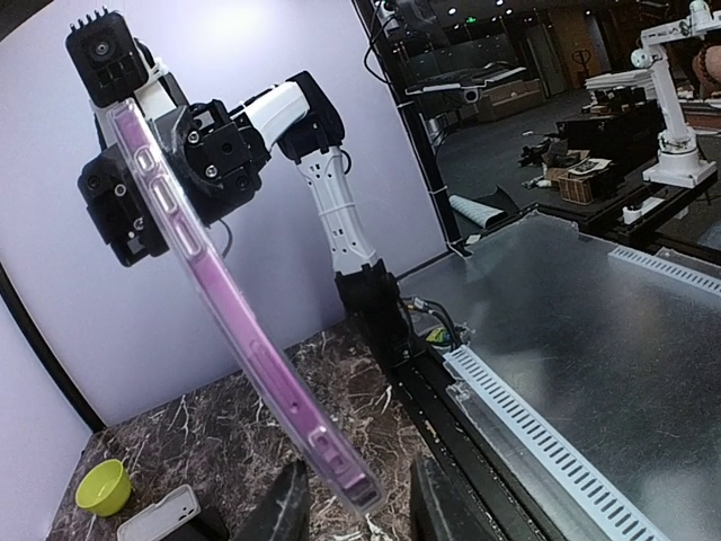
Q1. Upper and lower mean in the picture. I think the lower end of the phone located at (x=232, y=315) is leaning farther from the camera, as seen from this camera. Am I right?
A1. No.

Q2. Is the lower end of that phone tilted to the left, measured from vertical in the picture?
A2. No.

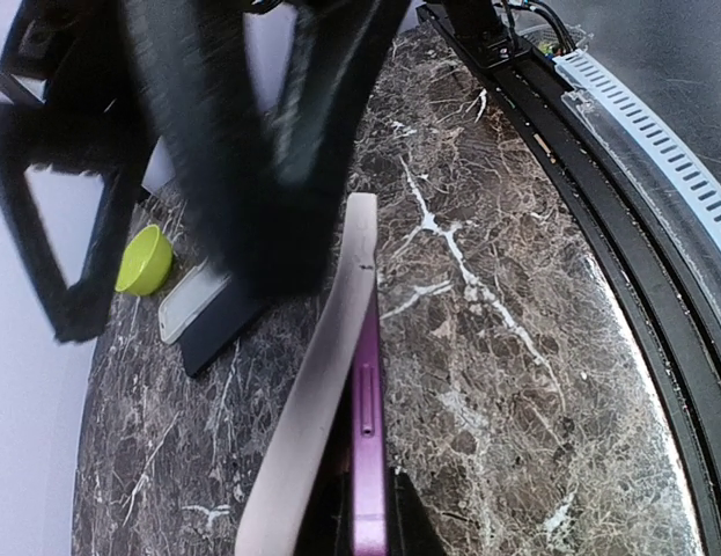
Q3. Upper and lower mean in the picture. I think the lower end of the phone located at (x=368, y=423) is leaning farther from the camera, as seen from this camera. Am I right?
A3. No.

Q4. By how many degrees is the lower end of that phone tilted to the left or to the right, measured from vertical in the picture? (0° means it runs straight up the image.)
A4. 0 degrees.

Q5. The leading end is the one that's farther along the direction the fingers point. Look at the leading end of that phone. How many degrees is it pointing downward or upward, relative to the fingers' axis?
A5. 16 degrees up.

